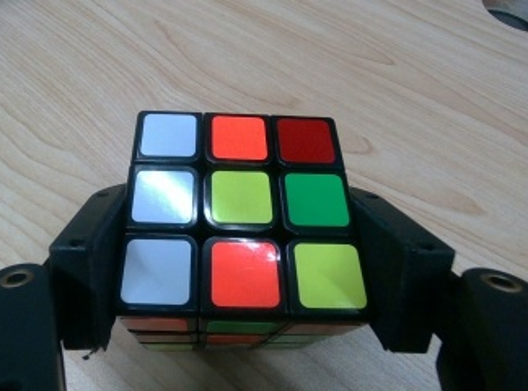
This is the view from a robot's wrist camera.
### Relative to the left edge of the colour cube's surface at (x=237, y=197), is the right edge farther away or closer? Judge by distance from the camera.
Farther away.

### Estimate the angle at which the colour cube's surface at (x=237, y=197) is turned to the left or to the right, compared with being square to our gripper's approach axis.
Right by 6 degrees.

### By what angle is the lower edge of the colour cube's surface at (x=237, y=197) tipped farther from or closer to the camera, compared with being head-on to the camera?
Closer by 26 degrees.

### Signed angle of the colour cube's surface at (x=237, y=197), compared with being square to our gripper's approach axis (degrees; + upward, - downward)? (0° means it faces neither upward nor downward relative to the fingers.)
44

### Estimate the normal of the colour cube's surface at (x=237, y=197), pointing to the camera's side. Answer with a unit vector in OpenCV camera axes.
x=0.24, y=-0.44, z=-0.86

